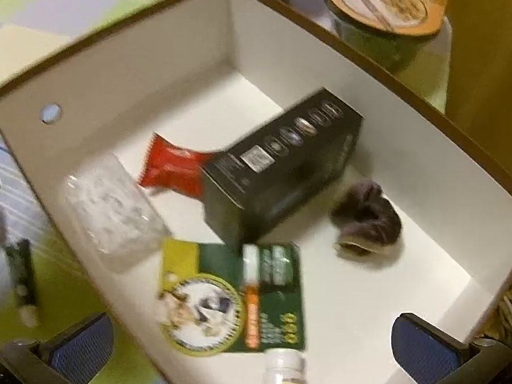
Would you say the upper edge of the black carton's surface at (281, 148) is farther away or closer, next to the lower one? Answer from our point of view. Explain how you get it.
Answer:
Normal (right, down, forward): x=0.07, y=-0.52, z=-0.85
Result: farther away
